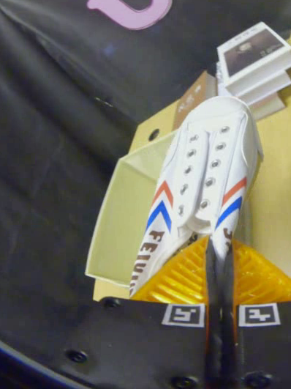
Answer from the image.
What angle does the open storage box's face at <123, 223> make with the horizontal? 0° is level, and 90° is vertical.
89 deg
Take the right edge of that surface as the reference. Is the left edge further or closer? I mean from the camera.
closer
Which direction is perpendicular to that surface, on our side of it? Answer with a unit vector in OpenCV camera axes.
x=0.59, y=-0.18, z=-0.79
